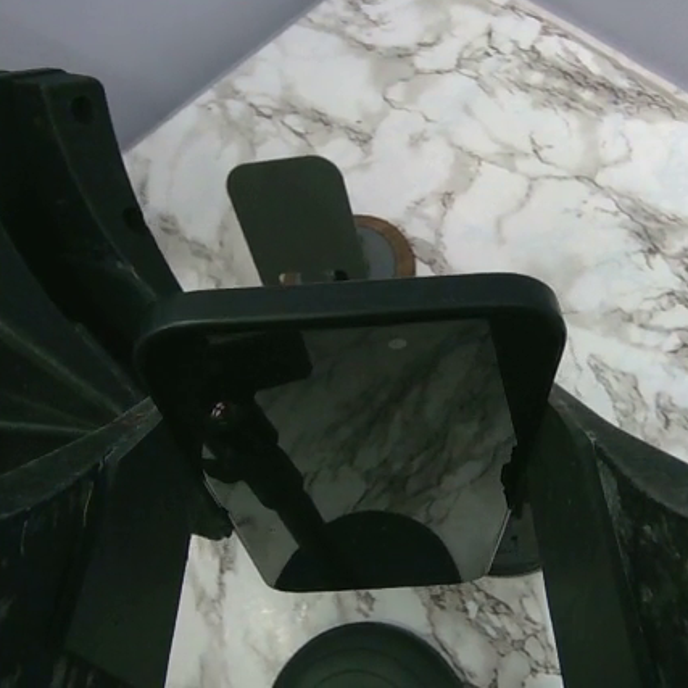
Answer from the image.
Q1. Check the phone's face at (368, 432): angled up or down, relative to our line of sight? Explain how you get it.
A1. Normal (right, down, forward): [0.01, 0.78, -0.63]
Result: down

